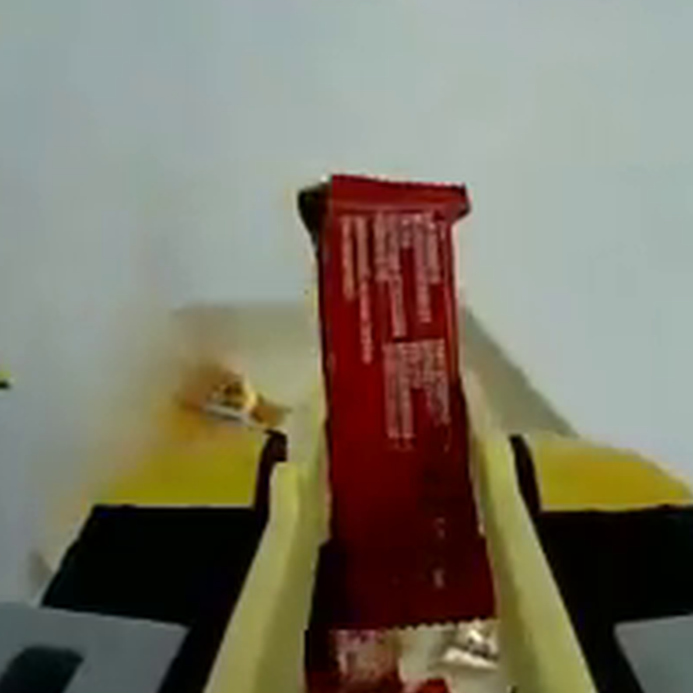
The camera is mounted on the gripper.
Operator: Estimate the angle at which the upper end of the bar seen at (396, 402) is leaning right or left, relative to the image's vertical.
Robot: left by 4 deg
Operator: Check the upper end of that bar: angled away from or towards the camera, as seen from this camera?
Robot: away
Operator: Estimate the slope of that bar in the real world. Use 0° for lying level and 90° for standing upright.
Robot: 3 deg
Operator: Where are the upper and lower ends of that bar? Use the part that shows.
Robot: (380, 173) and (414, 628)
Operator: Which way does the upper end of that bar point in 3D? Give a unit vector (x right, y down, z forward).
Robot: [-0.04, -0.95, 0.32]
